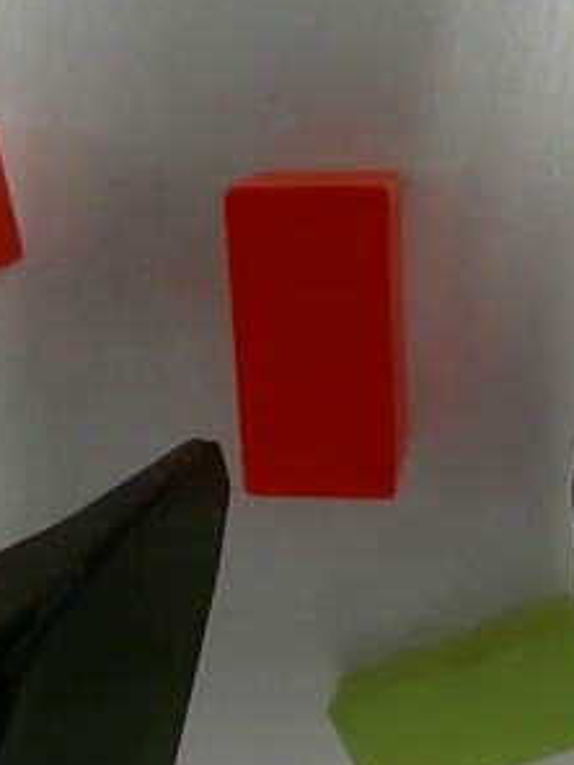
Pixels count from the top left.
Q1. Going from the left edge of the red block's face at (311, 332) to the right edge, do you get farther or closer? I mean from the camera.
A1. Closer.

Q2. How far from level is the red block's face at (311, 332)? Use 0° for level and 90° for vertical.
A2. 1°.

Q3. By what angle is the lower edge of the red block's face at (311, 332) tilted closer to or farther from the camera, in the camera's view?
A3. Farther from the camera by 15°.

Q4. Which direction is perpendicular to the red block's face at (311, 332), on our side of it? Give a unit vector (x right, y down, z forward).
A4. x=-0.20, y=0.30, z=-0.94

